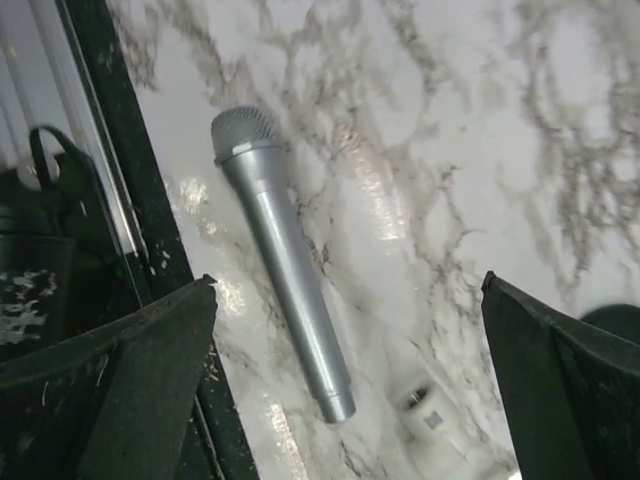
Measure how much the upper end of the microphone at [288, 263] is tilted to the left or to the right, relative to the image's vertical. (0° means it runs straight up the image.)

Left by 20°.

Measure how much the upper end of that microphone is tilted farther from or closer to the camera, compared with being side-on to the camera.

Closer by 4°.

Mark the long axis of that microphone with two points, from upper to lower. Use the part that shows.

[233, 108] and [345, 420]

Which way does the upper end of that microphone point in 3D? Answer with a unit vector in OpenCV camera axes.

x=-0.33, y=-0.94, z=-0.04

